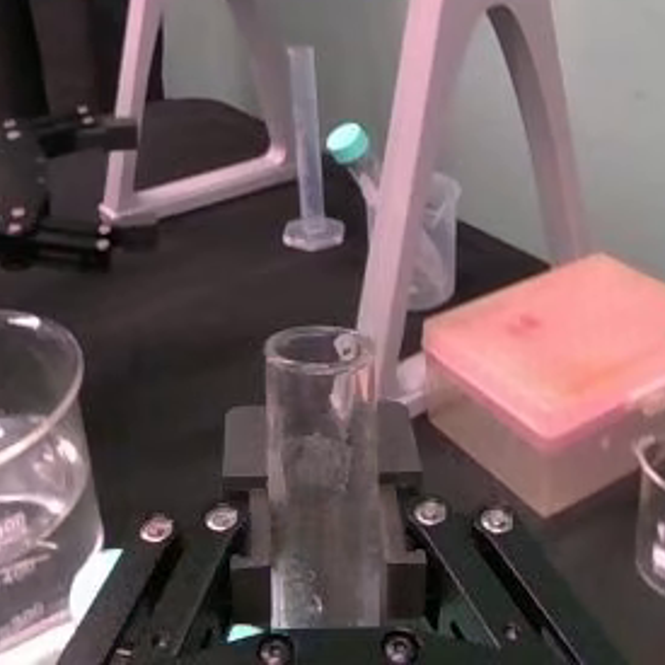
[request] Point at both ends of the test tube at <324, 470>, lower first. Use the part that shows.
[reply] <322, 629> and <327, 327>
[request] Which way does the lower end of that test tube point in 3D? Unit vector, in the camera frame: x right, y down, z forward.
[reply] (-0.02, 0.99, 0.12)
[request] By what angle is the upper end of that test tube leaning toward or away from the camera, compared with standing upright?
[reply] 26° away
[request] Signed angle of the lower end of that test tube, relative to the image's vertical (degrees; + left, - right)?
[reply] 1
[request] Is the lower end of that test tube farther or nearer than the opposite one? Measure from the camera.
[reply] farther
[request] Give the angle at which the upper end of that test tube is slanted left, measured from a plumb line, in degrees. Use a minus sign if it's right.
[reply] -6
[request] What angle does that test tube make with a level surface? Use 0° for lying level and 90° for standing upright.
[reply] 64°
